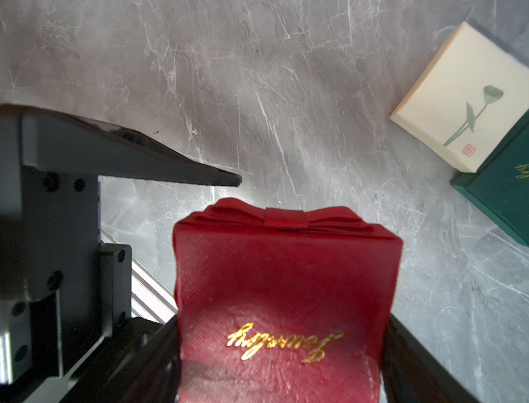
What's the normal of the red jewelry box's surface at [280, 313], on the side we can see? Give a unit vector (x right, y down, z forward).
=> x=-0.07, y=0.14, z=-0.99
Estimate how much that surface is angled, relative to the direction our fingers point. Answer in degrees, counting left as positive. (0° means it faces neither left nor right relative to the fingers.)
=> -1
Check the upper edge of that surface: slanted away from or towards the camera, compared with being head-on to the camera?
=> Towards the camera.
